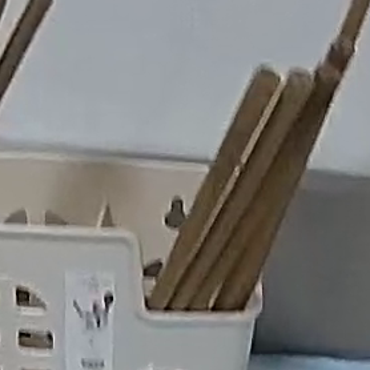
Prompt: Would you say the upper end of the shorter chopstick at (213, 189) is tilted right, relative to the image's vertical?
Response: yes

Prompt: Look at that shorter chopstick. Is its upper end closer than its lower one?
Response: yes

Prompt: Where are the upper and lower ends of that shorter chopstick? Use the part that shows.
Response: (272, 67) and (154, 311)

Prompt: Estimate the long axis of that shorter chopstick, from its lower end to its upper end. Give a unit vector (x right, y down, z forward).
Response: (0.28, -0.64, -0.72)

